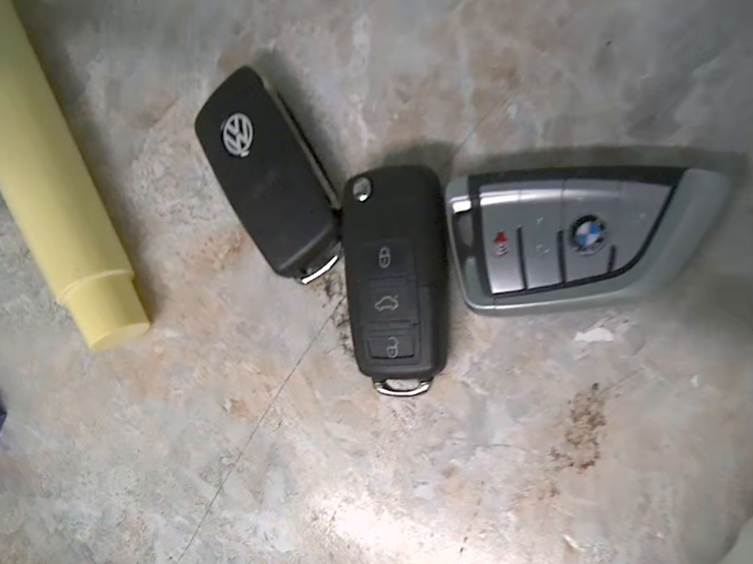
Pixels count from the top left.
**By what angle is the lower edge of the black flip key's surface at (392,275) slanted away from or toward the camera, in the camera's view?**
Toward the camera by 6 deg

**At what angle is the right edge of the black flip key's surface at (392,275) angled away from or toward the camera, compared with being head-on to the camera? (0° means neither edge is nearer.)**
Toward the camera by 18 deg

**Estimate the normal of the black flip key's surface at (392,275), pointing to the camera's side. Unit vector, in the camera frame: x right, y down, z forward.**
x=-0.33, y=-0.09, z=-0.94

